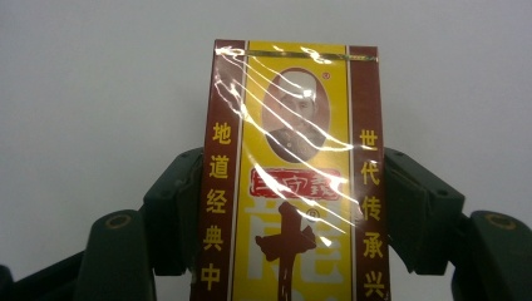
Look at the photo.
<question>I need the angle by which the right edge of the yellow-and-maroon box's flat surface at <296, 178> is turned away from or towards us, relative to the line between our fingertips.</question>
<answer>Towards by 1°</answer>
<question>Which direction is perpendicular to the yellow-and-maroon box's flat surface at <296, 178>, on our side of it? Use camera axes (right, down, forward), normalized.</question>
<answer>(-0.02, -0.23, -0.97)</answer>
